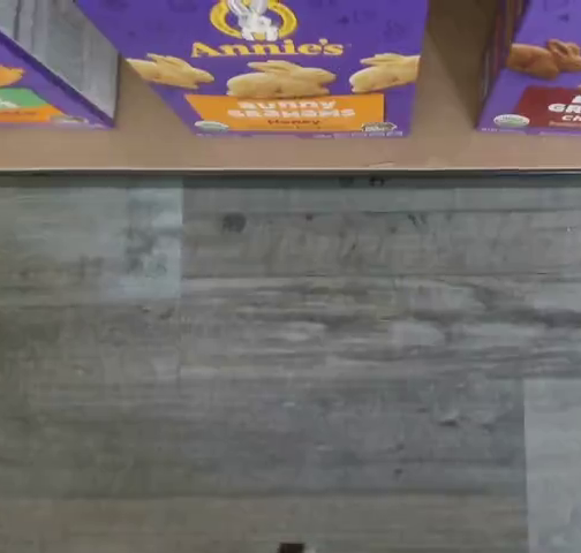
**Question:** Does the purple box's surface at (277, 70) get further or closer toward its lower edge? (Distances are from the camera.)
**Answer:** further

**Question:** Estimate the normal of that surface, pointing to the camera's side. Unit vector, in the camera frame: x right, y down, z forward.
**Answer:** x=0.00, y=1.00, z=-0.09

